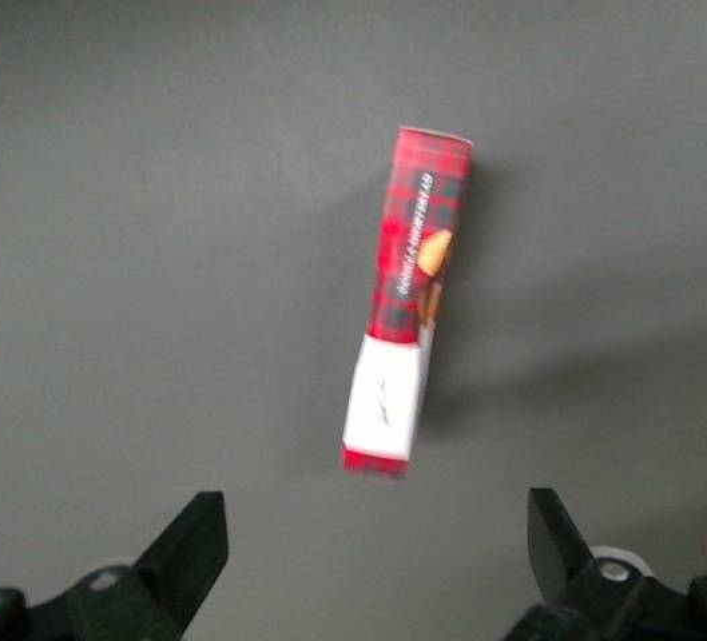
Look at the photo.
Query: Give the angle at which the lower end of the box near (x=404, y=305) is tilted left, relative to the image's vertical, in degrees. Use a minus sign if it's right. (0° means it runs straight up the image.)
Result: 11
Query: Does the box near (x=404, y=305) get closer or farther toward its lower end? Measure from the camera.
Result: Farther.
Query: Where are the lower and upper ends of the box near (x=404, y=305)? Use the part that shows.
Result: (x=370, y=473) and (x=440, y=132)
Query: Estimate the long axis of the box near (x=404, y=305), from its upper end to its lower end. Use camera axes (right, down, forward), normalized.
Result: x=-0.17, y=0.95, z=0.26
